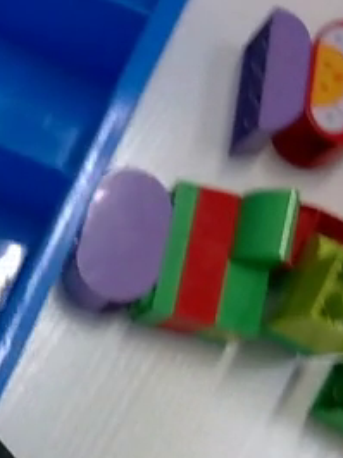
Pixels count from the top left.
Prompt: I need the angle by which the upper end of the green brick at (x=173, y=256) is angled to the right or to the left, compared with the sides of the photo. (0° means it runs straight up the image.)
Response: To the right by 13°.

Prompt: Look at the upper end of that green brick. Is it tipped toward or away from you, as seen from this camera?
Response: Away from me.

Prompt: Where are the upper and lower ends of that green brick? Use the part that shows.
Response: (x=190, y=184) and (x=157, y=325)

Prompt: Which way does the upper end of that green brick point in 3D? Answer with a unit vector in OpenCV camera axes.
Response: (0.18, -0.92, 0.36)

